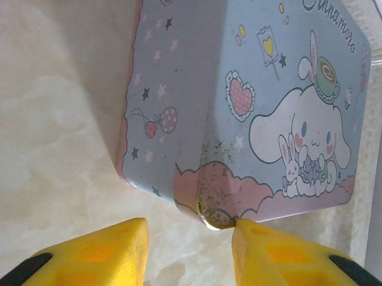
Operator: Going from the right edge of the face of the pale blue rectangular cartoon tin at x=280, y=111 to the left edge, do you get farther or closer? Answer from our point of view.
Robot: Closer
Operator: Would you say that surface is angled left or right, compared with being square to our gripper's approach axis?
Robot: Right
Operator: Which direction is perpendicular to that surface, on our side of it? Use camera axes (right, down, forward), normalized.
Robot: (0.63, 0.06, -0.77)
